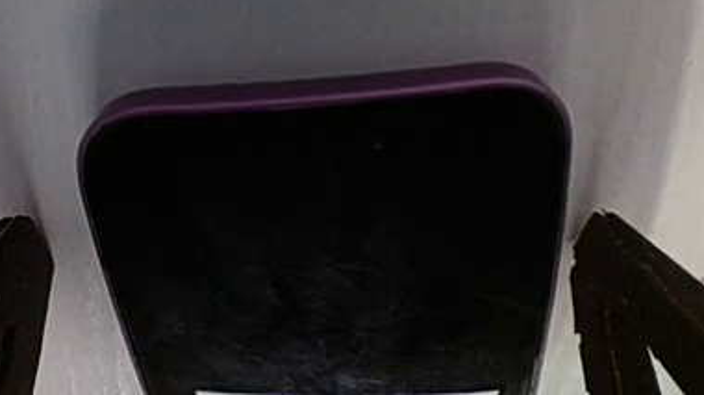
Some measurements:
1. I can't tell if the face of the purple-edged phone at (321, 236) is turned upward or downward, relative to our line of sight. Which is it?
downward
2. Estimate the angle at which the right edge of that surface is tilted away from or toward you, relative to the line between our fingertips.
1° away from me
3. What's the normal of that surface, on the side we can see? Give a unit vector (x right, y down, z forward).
x=0.08, y=0.53, z=-0.84
